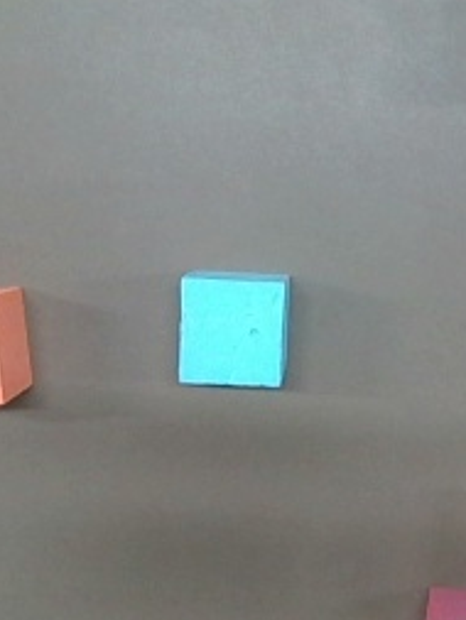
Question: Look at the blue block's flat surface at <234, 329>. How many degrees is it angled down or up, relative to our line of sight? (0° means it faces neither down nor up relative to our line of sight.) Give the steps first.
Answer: Normal (right, down, forward): [-0.06, 0.11, -0.99]
Result: 7° down

